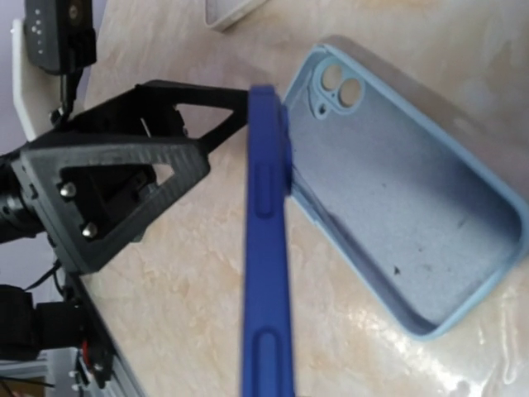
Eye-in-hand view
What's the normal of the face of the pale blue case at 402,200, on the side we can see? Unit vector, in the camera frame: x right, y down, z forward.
[-0.76, -0.05, -0.65]
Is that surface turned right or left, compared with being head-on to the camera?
left
